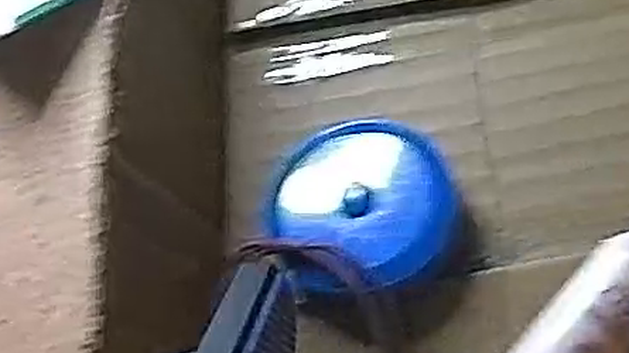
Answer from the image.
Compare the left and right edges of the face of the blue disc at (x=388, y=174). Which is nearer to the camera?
Right.
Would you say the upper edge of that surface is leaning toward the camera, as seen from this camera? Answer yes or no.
No.
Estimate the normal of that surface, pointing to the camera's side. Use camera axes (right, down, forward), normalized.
(-0.34, -0.42, -0.84)
